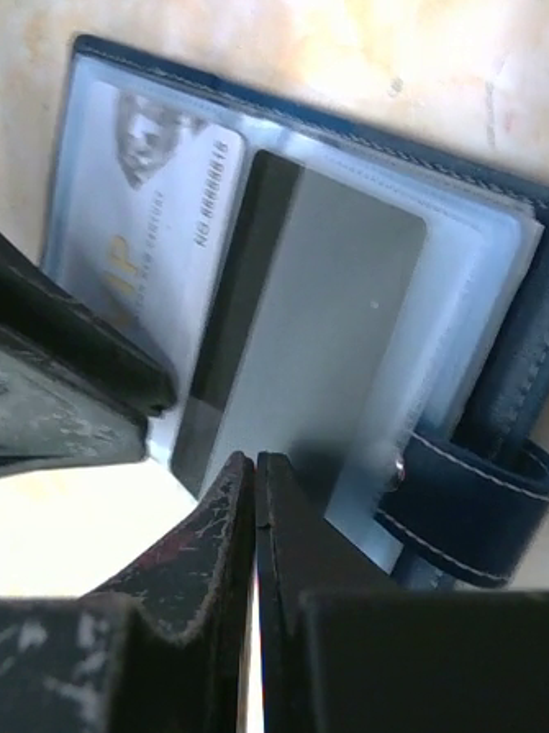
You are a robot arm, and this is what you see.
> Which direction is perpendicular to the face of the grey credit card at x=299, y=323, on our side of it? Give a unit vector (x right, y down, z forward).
(-0.68, 0.10, -0.73)
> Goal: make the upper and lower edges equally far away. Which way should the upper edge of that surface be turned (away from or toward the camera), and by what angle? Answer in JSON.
{"turn": "away", "degrees": 4}
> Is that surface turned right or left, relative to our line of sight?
Left
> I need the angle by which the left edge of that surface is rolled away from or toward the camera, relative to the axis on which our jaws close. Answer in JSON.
{"direction": "away", "degrees": 43}
